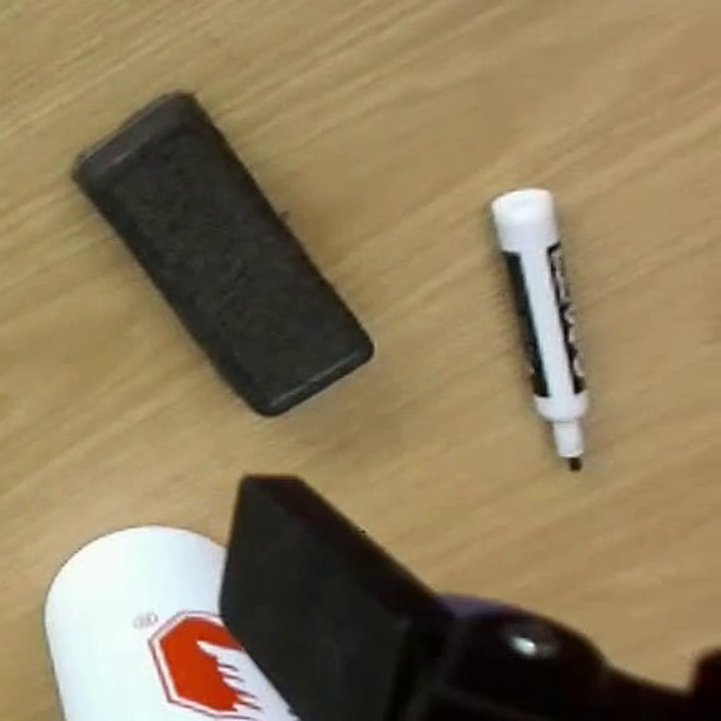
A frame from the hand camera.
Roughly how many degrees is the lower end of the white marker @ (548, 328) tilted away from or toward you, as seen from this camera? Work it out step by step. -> Ends: lower (577, 470); upper (518, 189)
Axis, upper to lower (right, down, forward): x=0.20, y=0.88, z=0.43
Result: away from me by 26 degrees
